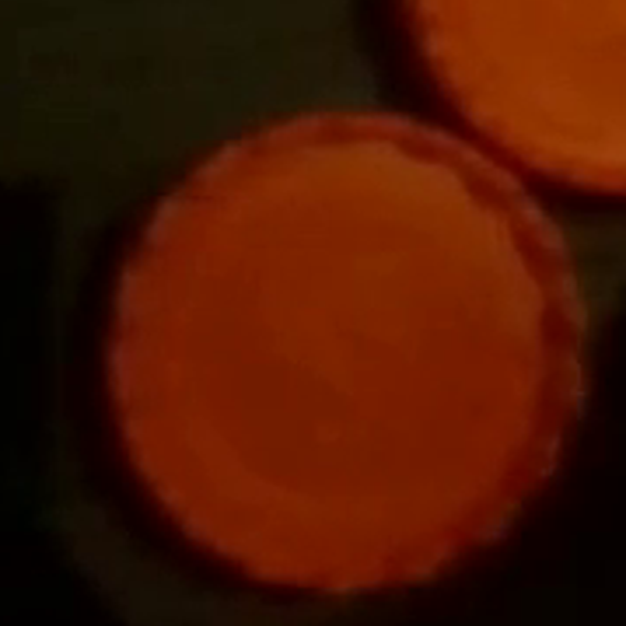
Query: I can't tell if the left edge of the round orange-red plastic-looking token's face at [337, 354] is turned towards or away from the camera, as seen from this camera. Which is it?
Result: Towards
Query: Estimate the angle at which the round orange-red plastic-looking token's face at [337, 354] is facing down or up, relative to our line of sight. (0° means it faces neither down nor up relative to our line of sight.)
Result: 12° down
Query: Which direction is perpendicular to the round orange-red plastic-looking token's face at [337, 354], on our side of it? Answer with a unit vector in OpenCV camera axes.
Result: [0.19, 0.18, -0.96]
